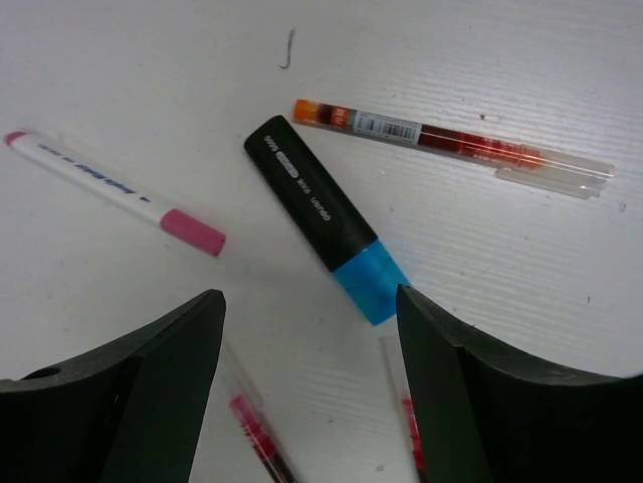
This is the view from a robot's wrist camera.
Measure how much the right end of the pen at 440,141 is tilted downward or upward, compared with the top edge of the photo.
down by 14°

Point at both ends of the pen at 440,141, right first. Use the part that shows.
609,182 and 295,106

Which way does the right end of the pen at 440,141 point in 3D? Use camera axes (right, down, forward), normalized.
x=0.97, y=0.25, z=-0.05

